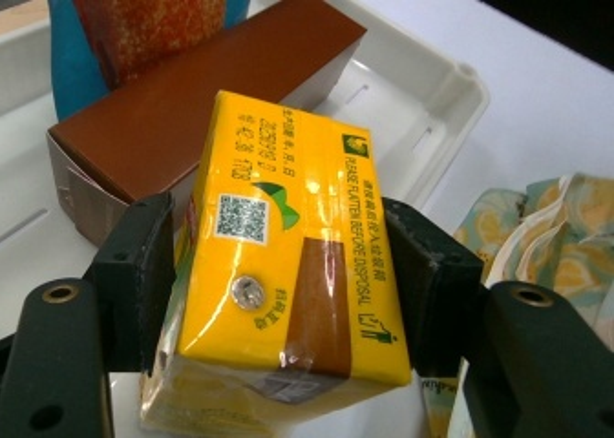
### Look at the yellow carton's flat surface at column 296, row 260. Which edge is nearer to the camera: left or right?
left

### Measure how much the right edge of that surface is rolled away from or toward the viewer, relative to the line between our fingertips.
13 degrees away

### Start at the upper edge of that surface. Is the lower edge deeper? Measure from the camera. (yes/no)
no

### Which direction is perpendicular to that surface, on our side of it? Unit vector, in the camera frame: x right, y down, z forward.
x=0.39, y=-0.47, z=-0.79

